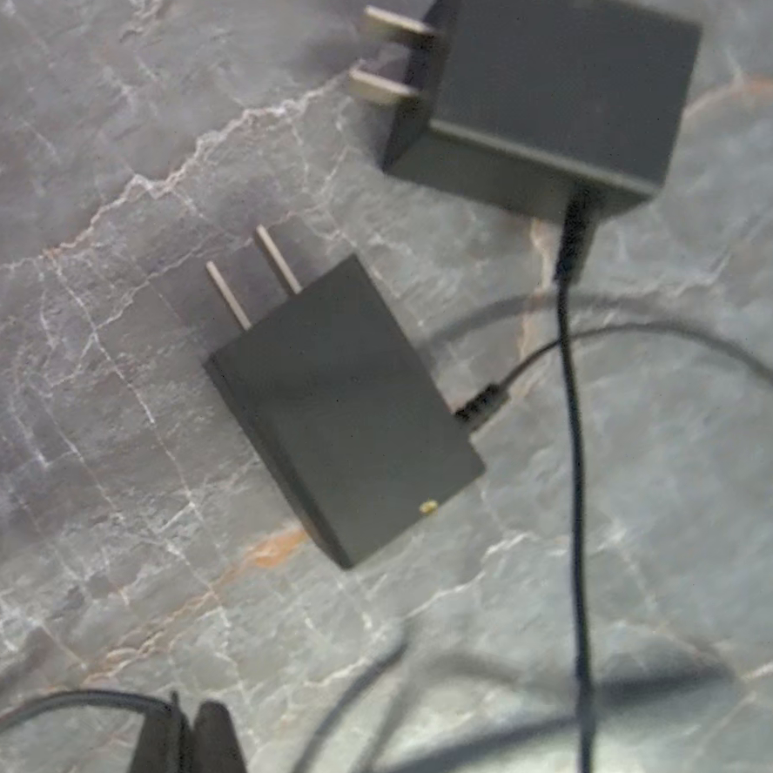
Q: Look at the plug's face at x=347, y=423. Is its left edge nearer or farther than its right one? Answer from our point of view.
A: Nearer
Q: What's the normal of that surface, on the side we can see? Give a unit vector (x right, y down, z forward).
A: [0.35, -0.01, -0.94]
